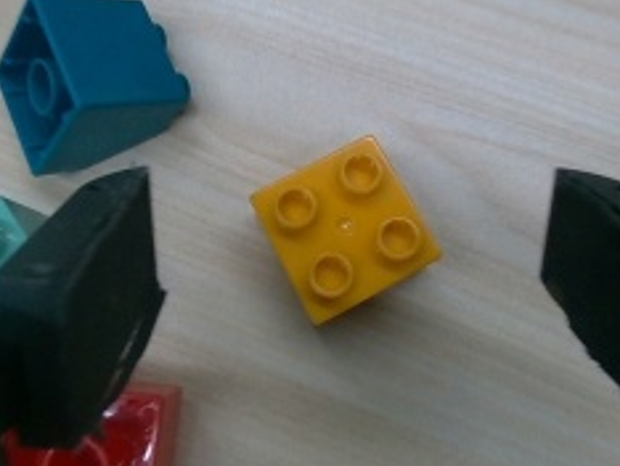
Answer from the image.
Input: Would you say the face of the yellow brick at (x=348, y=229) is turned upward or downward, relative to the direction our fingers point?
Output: up
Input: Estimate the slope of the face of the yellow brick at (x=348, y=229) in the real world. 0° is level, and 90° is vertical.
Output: 1 degree
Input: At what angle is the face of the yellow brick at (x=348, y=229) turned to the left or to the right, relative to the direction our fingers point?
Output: 1 degree left
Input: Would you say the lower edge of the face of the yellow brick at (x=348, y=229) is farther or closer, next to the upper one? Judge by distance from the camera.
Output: closer
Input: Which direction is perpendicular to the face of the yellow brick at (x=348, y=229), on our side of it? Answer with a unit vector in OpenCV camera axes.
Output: x=0.01, y=-0.13, z=-0.99
